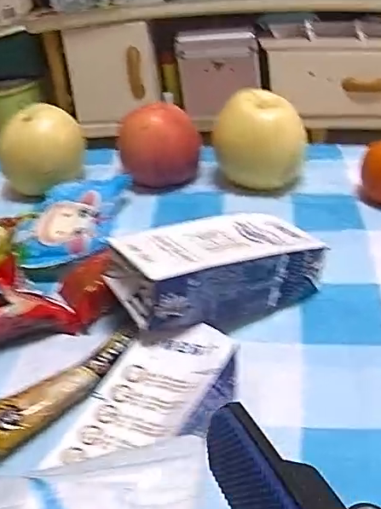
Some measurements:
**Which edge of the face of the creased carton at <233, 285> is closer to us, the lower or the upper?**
the upper edge

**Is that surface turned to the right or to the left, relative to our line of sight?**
to the right

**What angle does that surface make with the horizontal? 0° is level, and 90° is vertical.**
85 deg

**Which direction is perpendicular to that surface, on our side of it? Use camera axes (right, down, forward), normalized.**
x=0.56, y=0.39, z=-0.73

